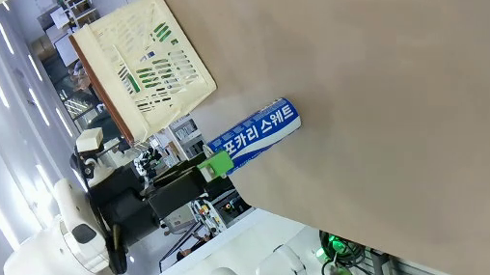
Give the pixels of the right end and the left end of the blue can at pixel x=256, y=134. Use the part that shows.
x=295, y=109 and x=217, y=160
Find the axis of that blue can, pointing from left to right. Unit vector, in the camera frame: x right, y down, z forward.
x=0.81, y=-0.53, z=0.26
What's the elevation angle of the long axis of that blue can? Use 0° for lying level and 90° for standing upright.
87 degrees
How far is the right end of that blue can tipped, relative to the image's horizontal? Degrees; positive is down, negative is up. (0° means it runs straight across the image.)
-33
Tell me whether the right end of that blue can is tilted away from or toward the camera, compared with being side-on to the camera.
Away
